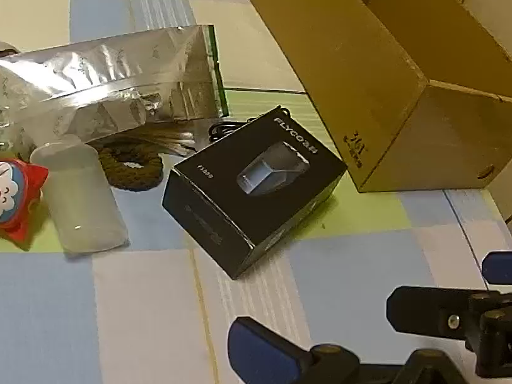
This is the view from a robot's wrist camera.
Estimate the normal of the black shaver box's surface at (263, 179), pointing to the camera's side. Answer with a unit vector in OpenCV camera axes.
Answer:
(0.35, -0.61, -0.71)
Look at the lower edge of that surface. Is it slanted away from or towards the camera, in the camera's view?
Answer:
towards the camera
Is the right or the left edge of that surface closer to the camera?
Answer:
the left edge
